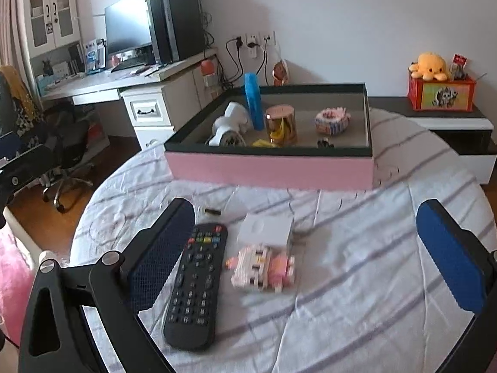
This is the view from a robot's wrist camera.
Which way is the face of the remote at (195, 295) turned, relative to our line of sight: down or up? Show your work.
Normal (right, down, forward): x=-0.22, y=-0.81, z=-0.55
Result: Up.
